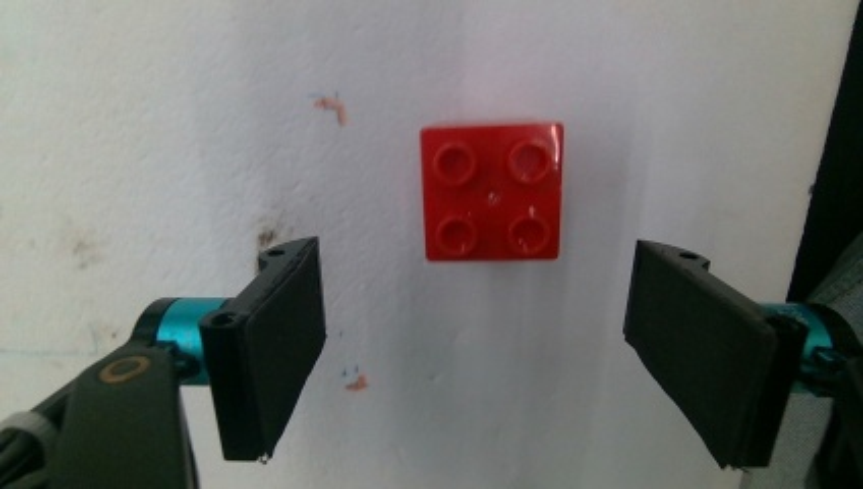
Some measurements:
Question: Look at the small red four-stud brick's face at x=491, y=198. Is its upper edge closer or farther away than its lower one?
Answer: closer

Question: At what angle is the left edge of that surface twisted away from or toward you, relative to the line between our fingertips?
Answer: 4° away

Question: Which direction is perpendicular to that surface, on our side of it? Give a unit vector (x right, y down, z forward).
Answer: [-0.07, 0.29, -0.95]

